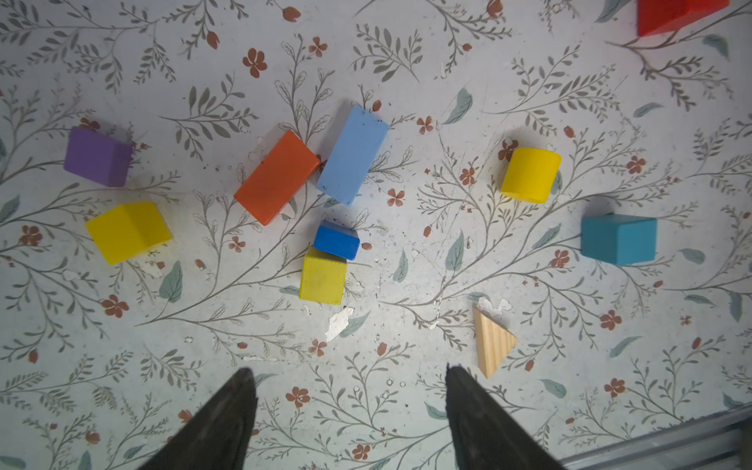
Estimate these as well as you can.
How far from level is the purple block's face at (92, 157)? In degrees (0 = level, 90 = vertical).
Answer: 1 deg
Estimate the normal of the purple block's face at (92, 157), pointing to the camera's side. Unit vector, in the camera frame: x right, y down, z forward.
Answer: (0.12, 0.19, -0.97)
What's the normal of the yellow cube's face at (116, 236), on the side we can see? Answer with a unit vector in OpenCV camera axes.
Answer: (0.11, 0.21, -0.97)
